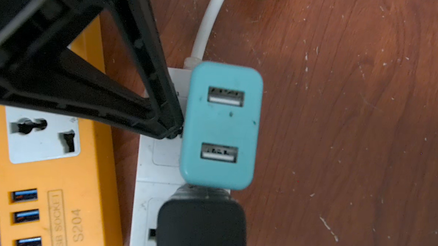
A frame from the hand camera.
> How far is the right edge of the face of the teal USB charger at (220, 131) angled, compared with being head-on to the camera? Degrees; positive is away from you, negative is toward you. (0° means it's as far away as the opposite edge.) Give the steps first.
Normal (right, down, forward): (0.10, -0.15, -0.98)
Result: 6
